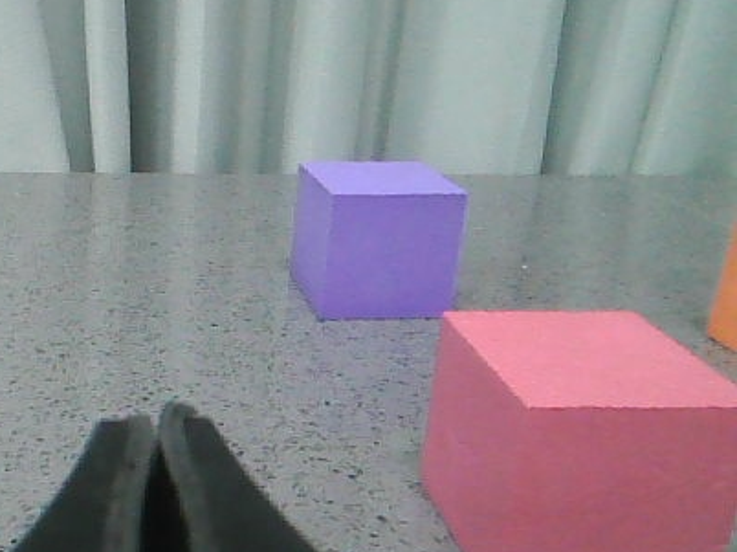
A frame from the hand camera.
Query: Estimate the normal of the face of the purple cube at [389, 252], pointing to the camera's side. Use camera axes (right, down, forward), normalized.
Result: (0.28, 0.37, -0.89)
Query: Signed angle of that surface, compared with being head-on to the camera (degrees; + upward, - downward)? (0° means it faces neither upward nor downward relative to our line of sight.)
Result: -21
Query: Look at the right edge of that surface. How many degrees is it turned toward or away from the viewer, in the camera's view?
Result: Away from the viewer by 19 degrees
